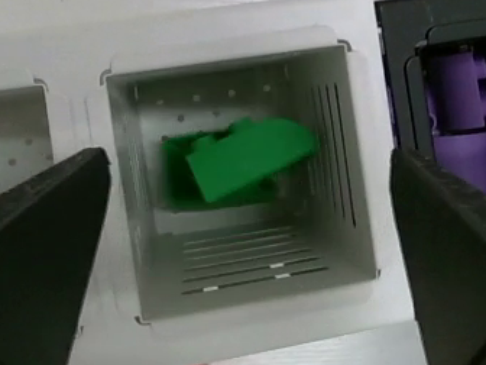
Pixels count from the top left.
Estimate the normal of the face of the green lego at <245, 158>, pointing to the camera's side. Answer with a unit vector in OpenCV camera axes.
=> x=-0.02, y=-0.11, z=-0.99
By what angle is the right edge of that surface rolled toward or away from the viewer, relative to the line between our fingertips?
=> 1° away
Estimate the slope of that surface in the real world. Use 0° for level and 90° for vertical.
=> 16°
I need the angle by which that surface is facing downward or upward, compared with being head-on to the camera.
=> 9° up
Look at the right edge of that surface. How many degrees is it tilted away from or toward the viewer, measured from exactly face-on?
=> 1° toward
